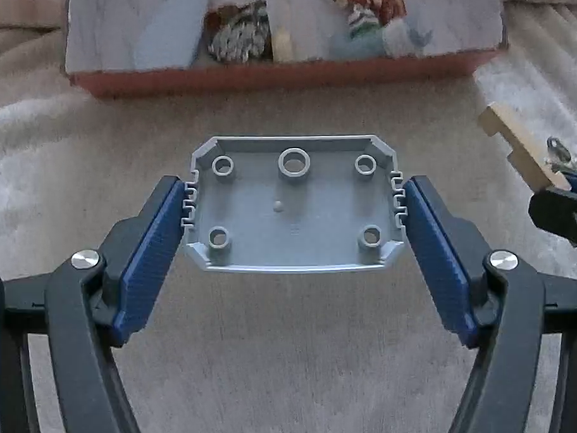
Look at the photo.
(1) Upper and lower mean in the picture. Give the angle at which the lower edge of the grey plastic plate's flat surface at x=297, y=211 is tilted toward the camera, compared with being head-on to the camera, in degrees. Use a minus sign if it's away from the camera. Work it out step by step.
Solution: Normal (right, down, forward): [-0.01, -0.18, -0.98]
Result: 11
